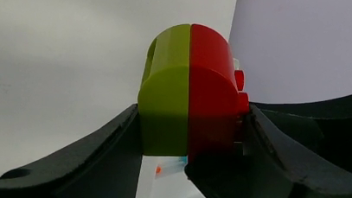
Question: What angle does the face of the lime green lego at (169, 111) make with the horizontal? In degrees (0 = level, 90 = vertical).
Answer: 60°

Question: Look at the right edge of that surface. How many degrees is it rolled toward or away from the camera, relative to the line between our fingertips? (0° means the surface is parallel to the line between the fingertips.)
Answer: 2° away

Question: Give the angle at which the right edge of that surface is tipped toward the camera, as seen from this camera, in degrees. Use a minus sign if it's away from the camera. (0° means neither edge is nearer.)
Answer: 5

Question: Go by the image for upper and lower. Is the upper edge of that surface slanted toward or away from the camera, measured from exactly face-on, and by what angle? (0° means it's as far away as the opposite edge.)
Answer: 37° toward

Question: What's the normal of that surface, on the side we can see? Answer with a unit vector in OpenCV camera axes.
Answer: [-0.06, 0.58, -0.82]

